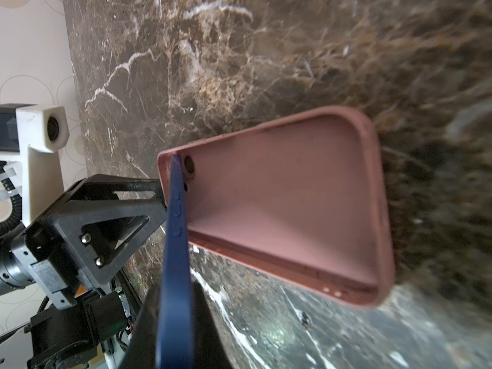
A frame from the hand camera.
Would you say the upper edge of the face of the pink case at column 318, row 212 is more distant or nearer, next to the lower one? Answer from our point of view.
Nearer.
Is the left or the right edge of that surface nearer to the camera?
The right edge.
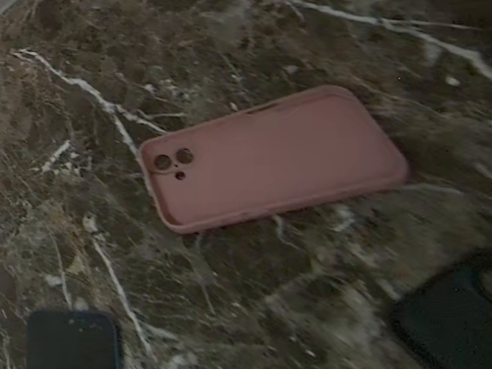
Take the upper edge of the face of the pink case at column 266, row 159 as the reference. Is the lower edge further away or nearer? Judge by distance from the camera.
Nearer.
